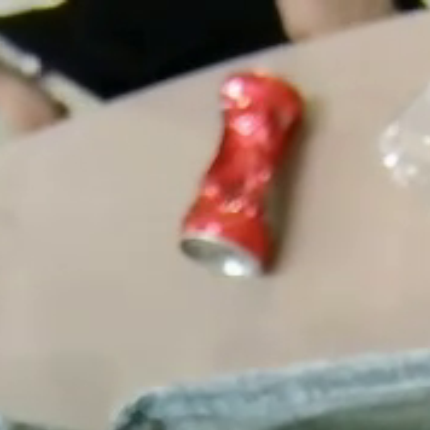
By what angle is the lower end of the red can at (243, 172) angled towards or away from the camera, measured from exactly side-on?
Towards by 25 degrees

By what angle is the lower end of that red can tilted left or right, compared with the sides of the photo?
Left by 14 degrees

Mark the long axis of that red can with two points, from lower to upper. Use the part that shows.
(217, 271) and (267, 73)

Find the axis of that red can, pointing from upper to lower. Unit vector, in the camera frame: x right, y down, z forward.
(-0.25, 0.90, -0.36)

